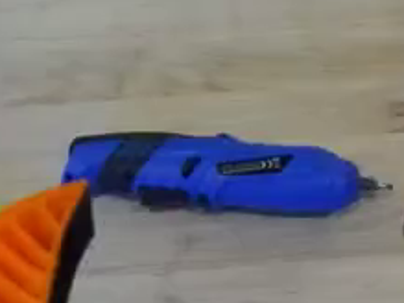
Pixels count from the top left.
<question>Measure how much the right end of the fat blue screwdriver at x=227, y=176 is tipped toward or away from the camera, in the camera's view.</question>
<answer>6 degrees toward</answer>
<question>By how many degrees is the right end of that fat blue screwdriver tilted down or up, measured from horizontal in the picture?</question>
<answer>6 degrees down</answer>
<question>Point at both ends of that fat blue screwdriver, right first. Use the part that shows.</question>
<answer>x=389, y=192 and x=65, y=159</answer>
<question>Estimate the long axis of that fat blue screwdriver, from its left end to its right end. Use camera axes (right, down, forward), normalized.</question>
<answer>(0.98, 0.09, -0.15)</answer>
